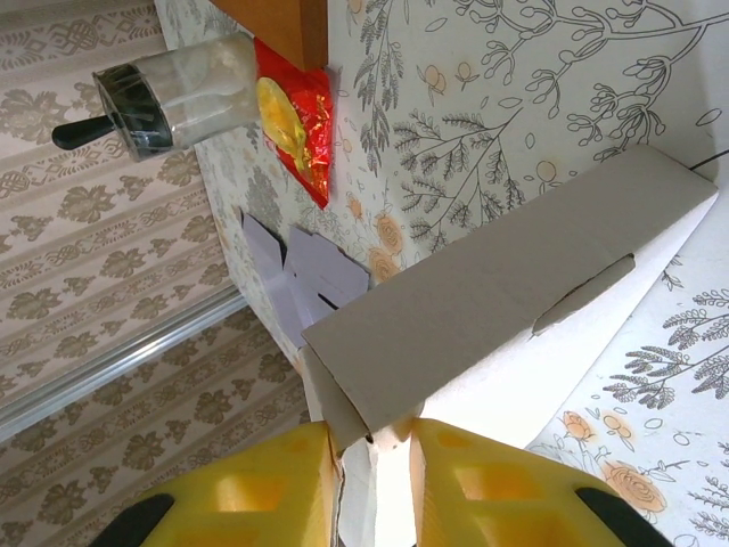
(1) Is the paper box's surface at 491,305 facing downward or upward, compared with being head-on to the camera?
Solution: Up.
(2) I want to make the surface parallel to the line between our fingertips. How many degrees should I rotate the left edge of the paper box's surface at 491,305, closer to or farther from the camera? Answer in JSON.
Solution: {"turn": "farther", "degrees": 2}
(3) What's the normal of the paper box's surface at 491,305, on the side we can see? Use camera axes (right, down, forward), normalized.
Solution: x=0.02, y=-0.61, z=-0.79
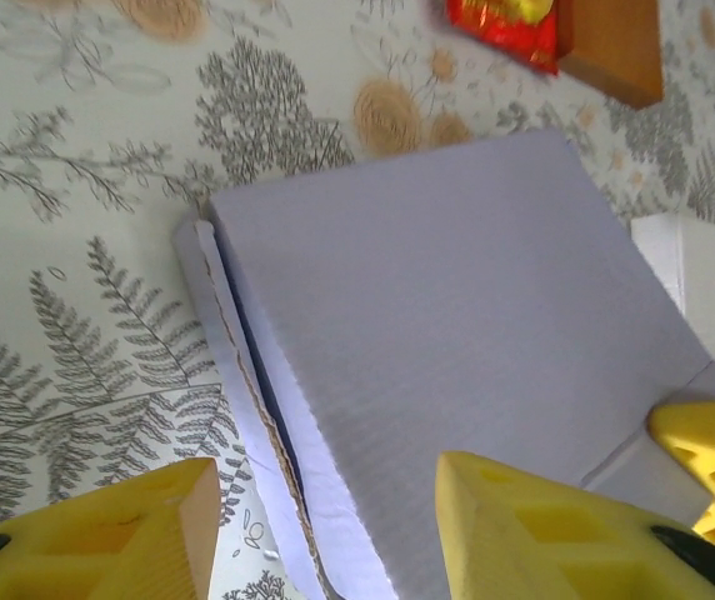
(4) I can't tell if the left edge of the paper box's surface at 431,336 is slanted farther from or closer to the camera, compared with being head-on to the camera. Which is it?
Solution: Closer.
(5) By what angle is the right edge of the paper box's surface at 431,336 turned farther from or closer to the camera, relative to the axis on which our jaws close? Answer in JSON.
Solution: {"direction": "farther", "degrees": 25}
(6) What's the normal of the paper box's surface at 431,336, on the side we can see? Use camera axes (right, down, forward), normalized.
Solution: x=0.47, y=-0.36, z=-0.80
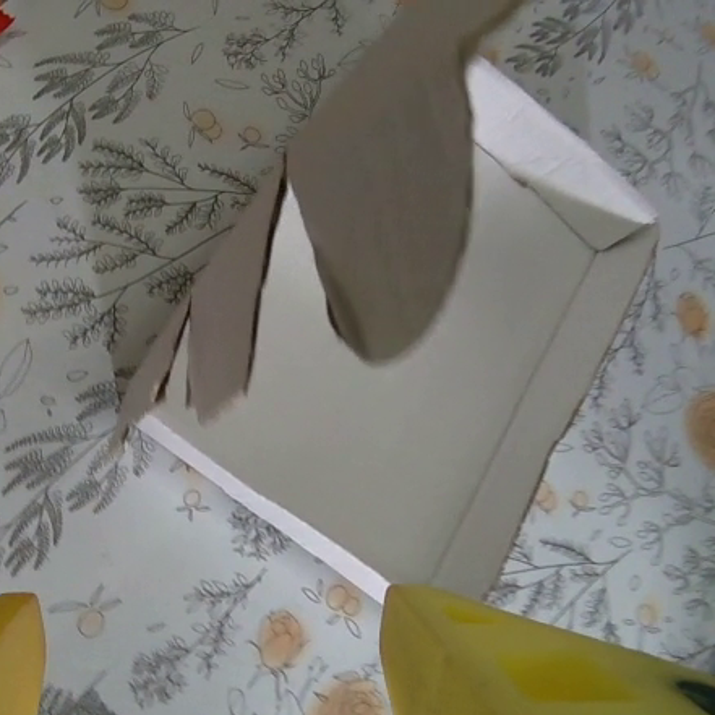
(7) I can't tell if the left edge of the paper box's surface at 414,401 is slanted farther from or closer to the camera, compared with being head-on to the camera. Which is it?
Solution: Closer.
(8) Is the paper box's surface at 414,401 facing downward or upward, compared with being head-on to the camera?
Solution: Up.
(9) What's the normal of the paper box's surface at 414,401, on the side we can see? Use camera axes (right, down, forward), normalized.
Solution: x=0.47, y=-0.23, z=-0.85
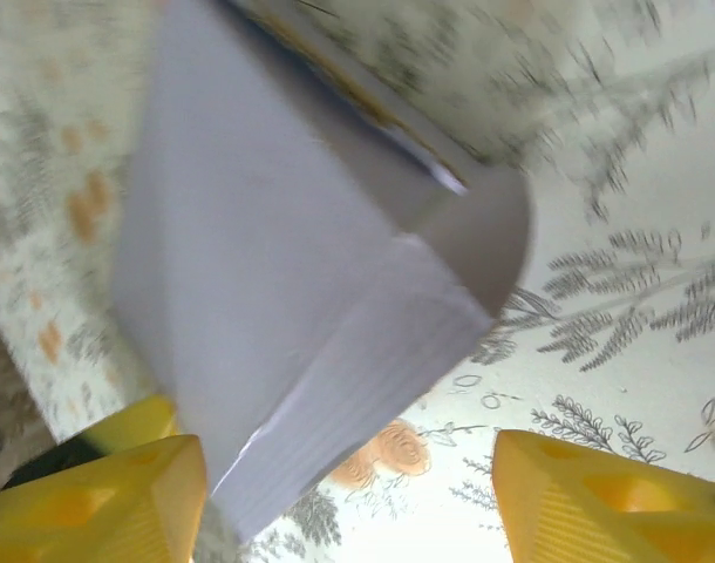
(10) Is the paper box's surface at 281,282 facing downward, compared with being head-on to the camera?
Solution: Yes.
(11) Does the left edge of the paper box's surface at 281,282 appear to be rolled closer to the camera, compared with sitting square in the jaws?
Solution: No.
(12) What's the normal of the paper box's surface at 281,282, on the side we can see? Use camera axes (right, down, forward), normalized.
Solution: x=-0.69, y=0.22, z=-0.69
